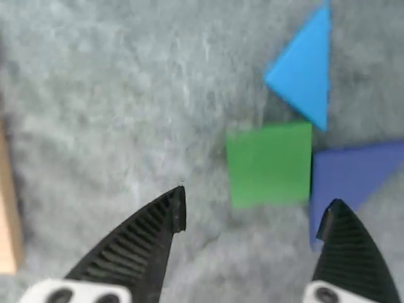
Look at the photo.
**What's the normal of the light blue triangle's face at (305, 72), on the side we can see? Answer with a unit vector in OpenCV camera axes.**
x=0.01, y=0.36, z=-0.93

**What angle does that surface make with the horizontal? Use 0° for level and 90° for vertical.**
1 deg

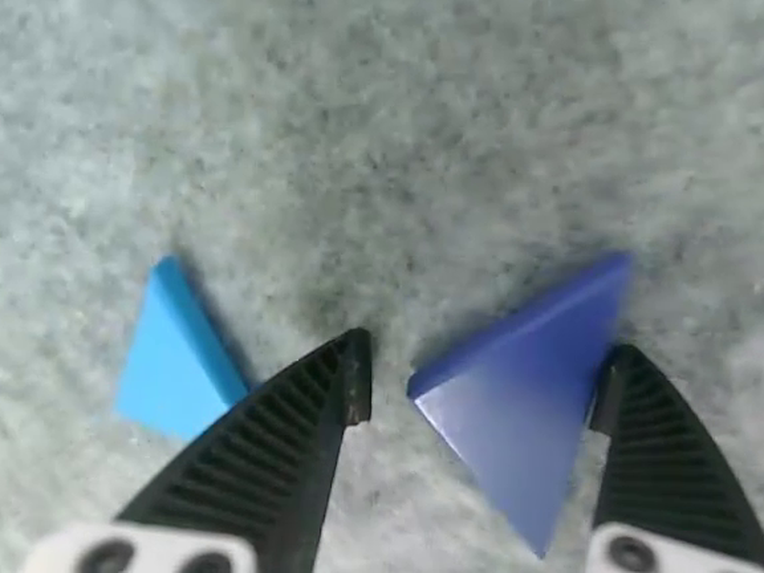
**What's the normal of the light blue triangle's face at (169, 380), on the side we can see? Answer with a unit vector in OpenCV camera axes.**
x=-0.19, y=0.44, z=-0.88

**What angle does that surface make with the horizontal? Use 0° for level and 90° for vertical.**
5 deg

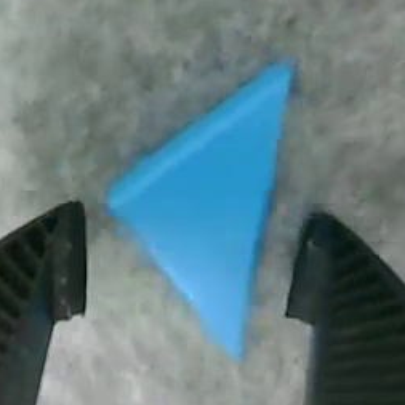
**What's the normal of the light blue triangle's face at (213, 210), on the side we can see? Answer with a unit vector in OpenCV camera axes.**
x=0.02, y=0.40, z=-0.91

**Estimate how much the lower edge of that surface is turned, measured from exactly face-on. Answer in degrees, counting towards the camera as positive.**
-24

